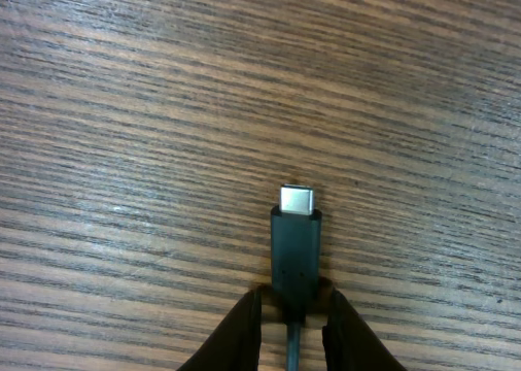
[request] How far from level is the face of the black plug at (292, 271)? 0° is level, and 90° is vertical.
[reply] 5°
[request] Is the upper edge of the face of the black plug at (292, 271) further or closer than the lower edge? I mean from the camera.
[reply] closer
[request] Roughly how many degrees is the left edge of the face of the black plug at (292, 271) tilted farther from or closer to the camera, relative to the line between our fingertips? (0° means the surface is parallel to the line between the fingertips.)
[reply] 3° farther
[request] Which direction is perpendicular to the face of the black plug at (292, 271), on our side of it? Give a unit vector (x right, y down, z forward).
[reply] [-0.16, 0.41, -0.90]
